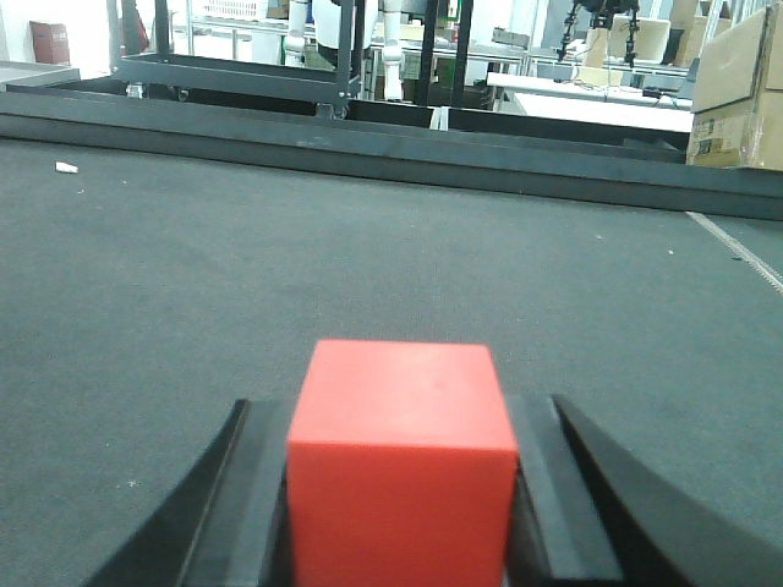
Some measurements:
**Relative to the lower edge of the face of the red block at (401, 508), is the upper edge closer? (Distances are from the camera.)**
Yes

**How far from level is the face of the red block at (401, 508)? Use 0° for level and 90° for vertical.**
85 deg

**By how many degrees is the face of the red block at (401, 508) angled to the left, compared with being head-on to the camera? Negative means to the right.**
-6

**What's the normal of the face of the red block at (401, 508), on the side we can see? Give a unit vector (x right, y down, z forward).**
(0.07, 0.39, -0.92)

